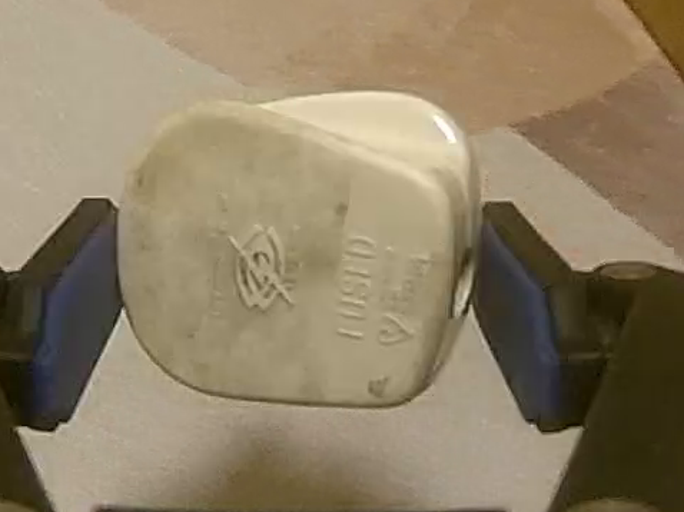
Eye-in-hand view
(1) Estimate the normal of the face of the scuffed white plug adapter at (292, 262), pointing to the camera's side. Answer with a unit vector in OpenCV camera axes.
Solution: (-0.12, 0.33, -0.94)
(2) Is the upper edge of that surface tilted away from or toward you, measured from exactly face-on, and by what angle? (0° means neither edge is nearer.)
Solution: 20 degrees toward
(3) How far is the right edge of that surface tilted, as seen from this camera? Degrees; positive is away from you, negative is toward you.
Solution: -10
